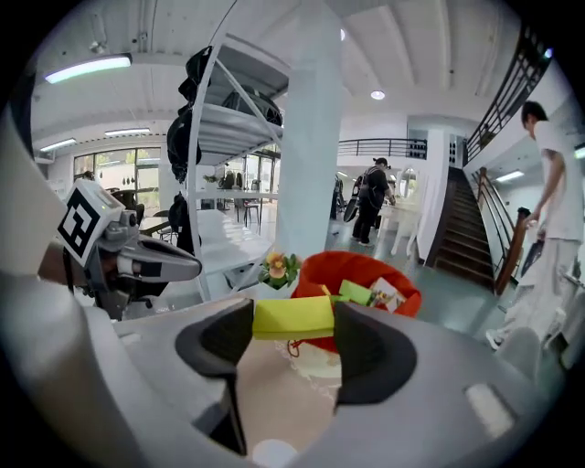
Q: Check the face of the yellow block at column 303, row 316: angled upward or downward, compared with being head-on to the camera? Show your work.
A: Normal (right, down, forward): x=-0.09, y=-0.79, z=-0.60
Result: Up
